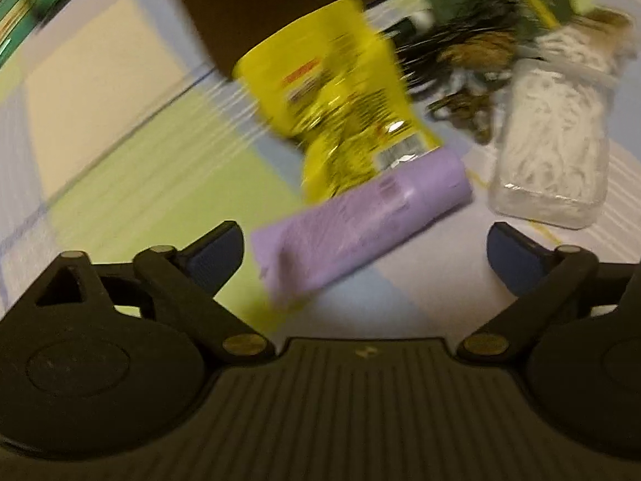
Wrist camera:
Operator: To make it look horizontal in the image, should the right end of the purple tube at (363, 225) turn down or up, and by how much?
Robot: Turn it 27 degrees down
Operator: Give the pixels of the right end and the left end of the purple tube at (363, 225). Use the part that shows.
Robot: (466, 170) and (259, 276)
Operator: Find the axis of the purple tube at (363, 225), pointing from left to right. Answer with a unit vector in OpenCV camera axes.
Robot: x=0.87, y=-0.44, z=-0.23
